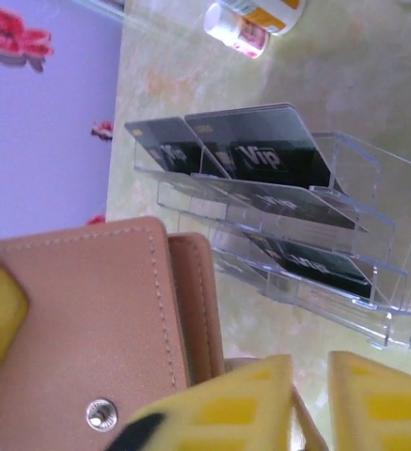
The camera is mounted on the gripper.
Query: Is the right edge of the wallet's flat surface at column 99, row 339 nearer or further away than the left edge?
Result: Nearer.
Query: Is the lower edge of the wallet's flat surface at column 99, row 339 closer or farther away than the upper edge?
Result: Farther away.
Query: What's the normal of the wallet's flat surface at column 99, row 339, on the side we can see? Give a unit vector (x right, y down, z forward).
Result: [-0.29, 0.11, -0.95]
